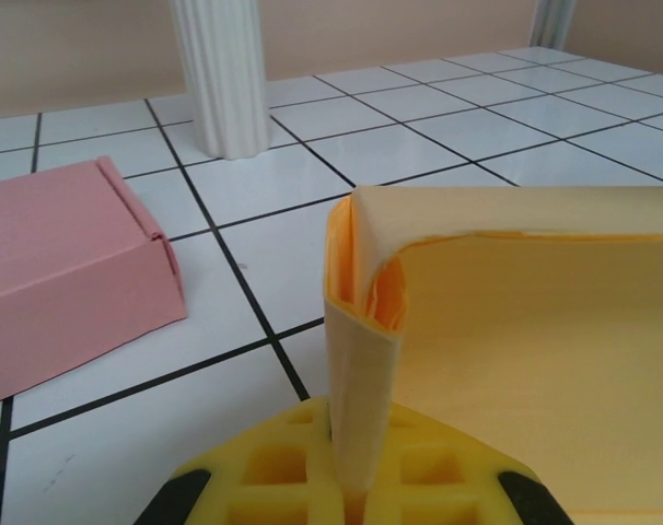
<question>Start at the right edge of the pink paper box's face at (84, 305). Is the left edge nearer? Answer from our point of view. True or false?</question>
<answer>True</answer>
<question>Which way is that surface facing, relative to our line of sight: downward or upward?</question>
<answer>Down</answer>
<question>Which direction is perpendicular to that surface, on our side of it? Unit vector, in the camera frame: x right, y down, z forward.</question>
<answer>(0.59, 0.39, -0.71)</answer>
